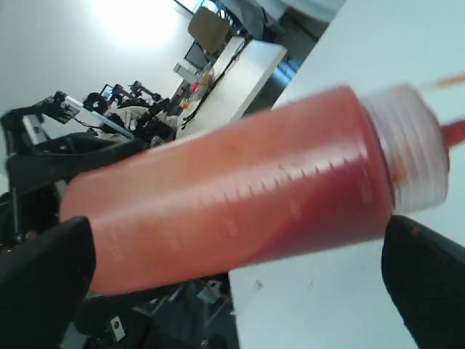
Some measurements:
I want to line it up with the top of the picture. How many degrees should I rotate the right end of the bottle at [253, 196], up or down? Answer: Turn it 16° down.
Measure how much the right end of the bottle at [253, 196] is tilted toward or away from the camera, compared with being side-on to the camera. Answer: 16° toward.
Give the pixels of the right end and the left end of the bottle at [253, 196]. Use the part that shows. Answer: [445, 140] and [68, 251]
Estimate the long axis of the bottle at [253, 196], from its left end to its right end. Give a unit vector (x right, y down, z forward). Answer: (0.93, -0.29, -0.25)
